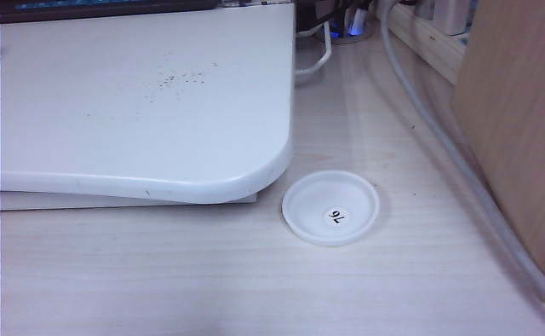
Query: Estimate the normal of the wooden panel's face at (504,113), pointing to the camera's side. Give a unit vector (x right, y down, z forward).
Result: (-1.00, 0.03, 0.07)
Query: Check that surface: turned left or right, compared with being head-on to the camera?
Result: left
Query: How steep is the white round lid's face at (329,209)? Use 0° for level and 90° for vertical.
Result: 4 deg
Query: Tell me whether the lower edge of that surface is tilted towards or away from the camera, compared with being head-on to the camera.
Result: towards the camera
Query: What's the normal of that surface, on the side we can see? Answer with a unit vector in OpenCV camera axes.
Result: (-0.08, -0.69, -0.72)
